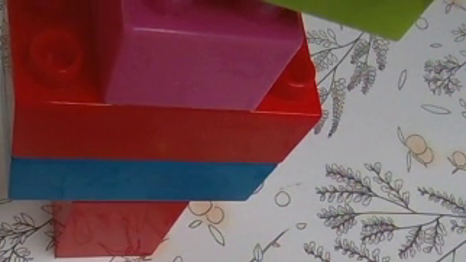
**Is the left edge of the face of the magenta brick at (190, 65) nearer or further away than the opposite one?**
nearer

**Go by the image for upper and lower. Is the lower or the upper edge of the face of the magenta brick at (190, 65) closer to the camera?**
the upper edge

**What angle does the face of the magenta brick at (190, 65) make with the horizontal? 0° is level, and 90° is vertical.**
86 degrees

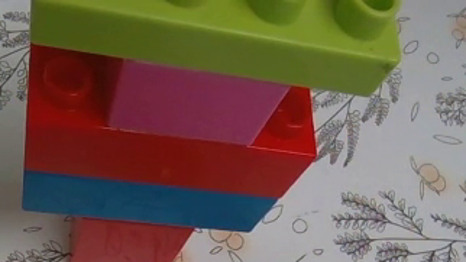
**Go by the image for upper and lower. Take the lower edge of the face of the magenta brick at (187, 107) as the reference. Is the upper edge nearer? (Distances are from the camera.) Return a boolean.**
true

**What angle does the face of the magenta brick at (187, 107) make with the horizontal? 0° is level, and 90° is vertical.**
89 degrees

